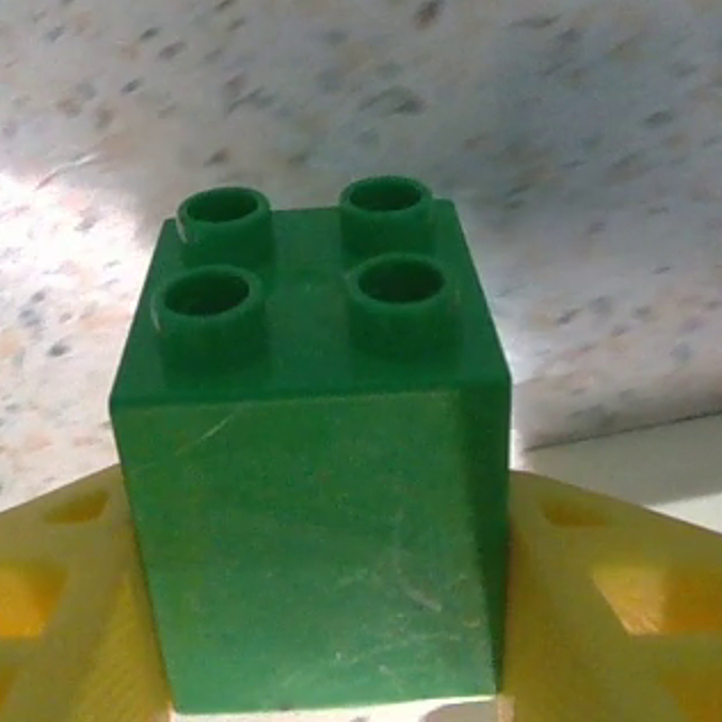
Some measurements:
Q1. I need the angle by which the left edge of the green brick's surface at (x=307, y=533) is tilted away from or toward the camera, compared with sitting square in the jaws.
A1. Toward the camera by 2 degrees.

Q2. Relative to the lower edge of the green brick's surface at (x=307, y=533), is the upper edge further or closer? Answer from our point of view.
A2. Closer.

